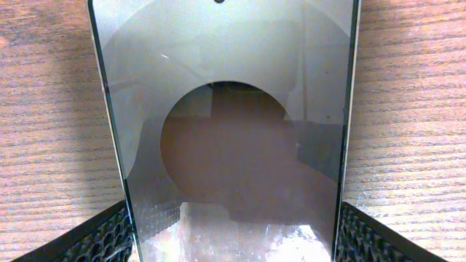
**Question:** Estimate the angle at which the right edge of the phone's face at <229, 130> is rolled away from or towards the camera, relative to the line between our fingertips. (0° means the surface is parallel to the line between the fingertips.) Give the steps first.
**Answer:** Normal (right, down, forward): x=-0.01, y=0.29, z=-0.96
Line between the fingertips: x=1.00, y=0.01, z=-0.01
Result: 0 degrees

